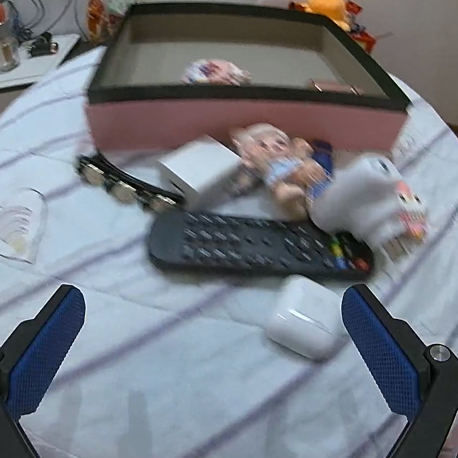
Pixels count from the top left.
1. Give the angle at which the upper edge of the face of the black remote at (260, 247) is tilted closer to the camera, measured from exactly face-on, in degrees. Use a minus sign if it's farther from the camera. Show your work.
Normal (right, down, forward): [0.14, -0.58, -0.80]
Result: -33
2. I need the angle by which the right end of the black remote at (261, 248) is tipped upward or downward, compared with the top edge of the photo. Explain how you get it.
Ends: right (373, 258); left (149, 234)
Result: 6 deg down
